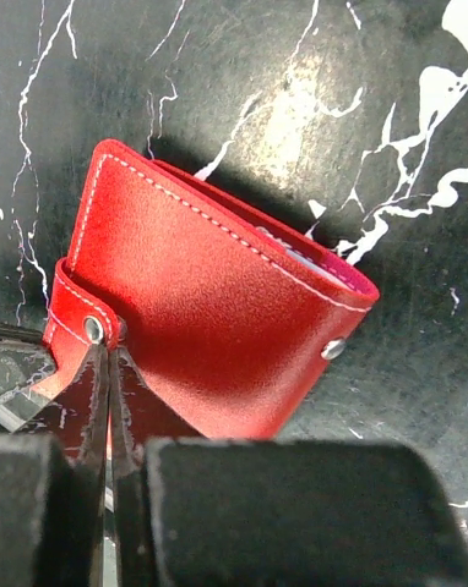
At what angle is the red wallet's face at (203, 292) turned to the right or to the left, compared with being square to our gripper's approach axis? 40 degrees left
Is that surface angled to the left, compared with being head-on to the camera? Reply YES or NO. YES
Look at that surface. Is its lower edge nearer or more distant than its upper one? more distant
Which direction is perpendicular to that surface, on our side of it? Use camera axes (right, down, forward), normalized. (-0.42, 0.32, -0.85)
